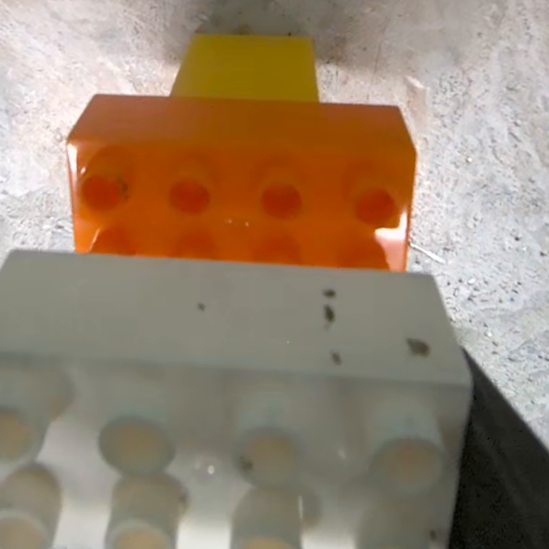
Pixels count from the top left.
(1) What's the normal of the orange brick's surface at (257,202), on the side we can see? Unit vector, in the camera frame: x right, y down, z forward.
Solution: [0.00, 0.46, -0.89]
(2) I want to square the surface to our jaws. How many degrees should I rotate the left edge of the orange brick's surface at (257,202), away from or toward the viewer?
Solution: Turn it 5 degrees toward the viewer.
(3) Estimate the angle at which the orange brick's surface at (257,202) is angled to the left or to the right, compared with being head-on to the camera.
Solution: 1 degree left.
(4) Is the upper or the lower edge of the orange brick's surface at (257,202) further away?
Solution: Lower.
